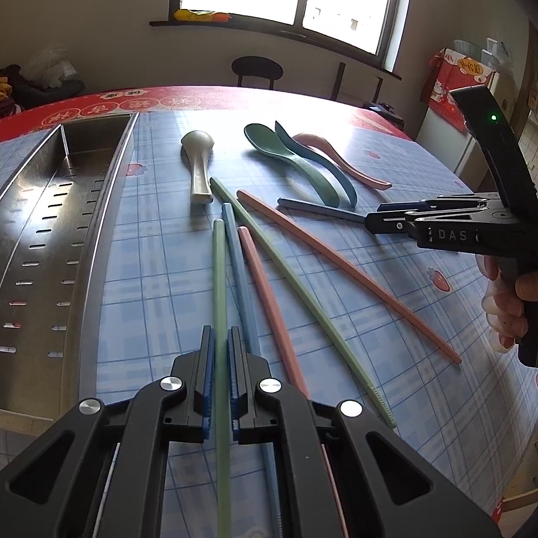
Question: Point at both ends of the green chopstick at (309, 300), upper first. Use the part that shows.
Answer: (211, 177) and (394, 427)

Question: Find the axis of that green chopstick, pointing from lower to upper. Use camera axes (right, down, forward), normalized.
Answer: (-0.54, -0.73, 0.43)

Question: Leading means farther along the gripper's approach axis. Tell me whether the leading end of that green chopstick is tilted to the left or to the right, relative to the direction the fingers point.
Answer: To the left.

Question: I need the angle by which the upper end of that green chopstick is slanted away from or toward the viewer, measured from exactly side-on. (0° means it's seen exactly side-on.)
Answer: Away from the viewer by 21°.

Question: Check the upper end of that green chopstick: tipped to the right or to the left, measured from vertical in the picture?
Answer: To the left.

